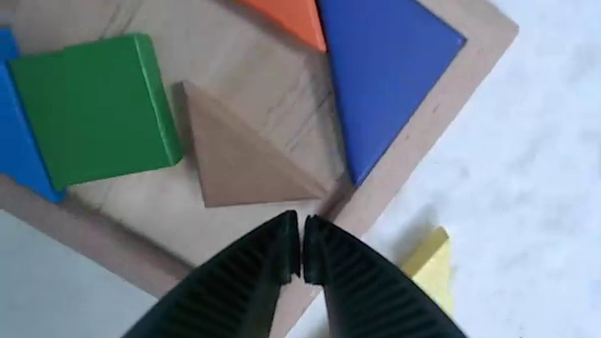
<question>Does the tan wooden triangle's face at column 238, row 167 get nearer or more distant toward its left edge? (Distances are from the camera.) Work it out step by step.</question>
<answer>Normal (right, down, forward): (-0.10, 0.25, -0.96)
Result: more distant</answer>
